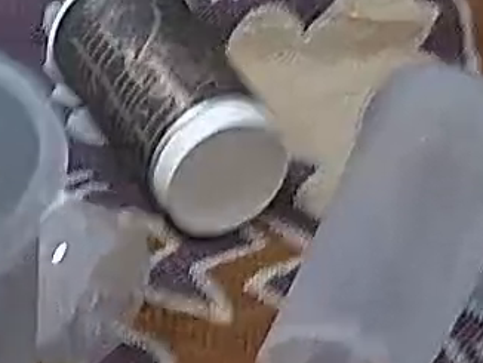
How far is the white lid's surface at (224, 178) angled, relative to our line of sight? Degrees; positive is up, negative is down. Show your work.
Normal (right, down, forward): x=0.43, y=0.55, z=-0.71
Result: -37
